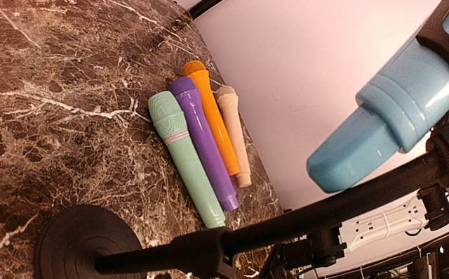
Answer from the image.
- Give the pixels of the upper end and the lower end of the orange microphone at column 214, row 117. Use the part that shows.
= column 193, row 60 and column 234, row 174
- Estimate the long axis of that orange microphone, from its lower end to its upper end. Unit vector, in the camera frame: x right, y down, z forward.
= x=-0.34, y=-0.94, z=0.06
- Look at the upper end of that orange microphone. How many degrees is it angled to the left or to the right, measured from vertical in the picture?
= 20° left
